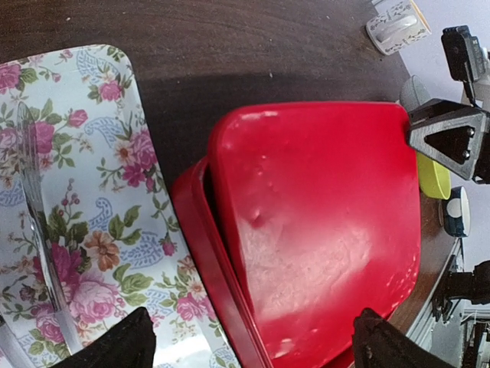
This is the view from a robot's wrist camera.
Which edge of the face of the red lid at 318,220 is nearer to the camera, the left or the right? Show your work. Normal (right, down, forward): [0.42, 0.04, -0.91]
Result: the left edge
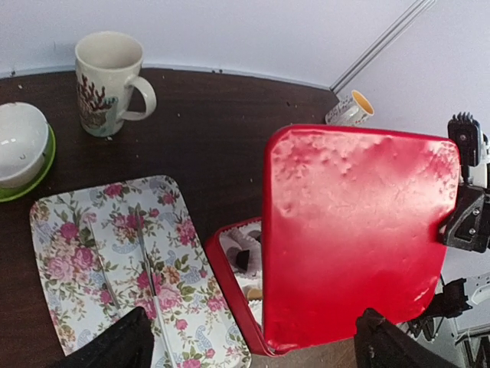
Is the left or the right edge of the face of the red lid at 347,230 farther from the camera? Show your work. Normal (right, down, forward): [0.11, 0.13, -0.98]
Result: the right edge
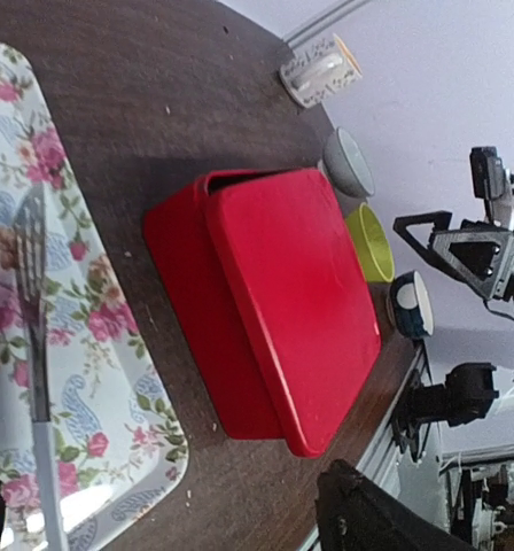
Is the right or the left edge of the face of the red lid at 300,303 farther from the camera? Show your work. Normal (right, down, forward): [0.79, -0.23, -0.57]
Result: the right edge
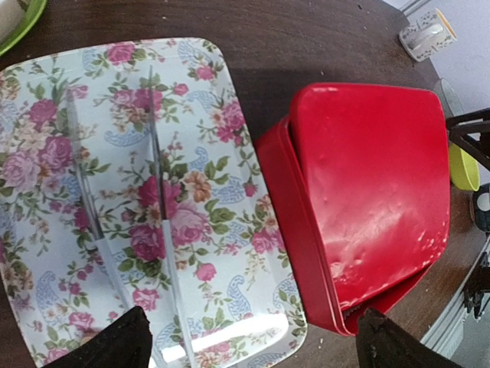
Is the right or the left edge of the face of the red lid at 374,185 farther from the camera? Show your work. Normal (right, down, forward): [0.25, 0.04, -0.97]
Result: the right edge
